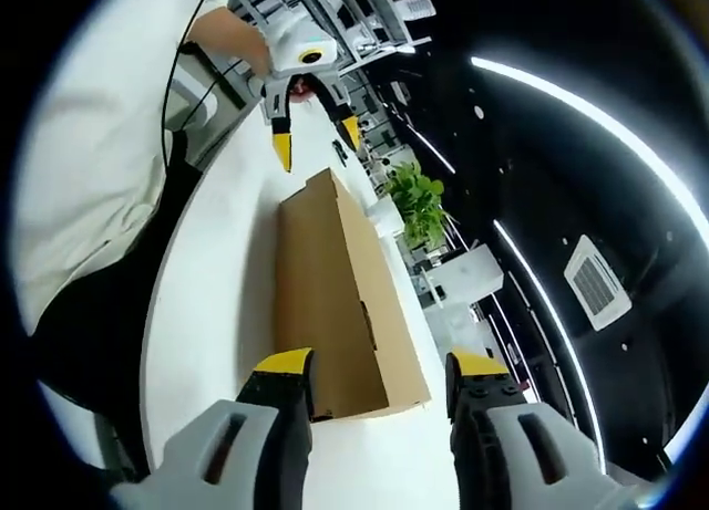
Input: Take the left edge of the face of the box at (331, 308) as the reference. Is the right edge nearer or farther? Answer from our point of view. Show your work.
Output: Normal (right, down, forward): (-0.52, -0.50, -0.70)
Result: Nearer
